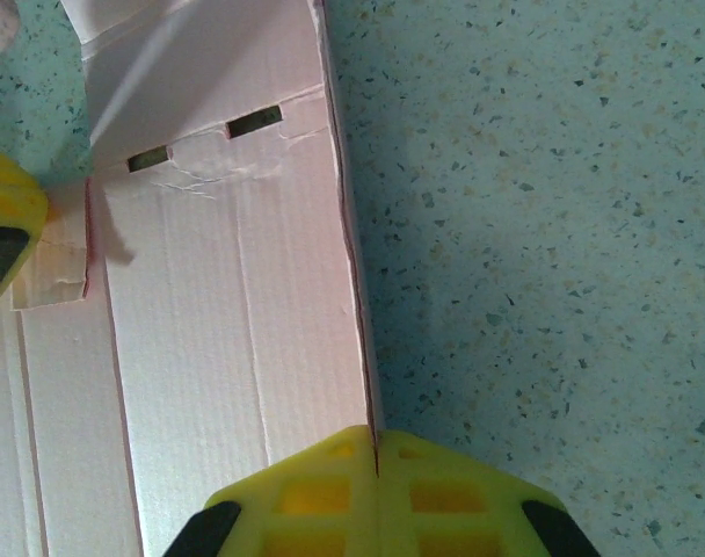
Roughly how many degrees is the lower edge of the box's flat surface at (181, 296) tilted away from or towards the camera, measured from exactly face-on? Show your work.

Normal (right, down, forward): x=-0.31, y=0.00, z=-0.95
Result: away by 3 degrees

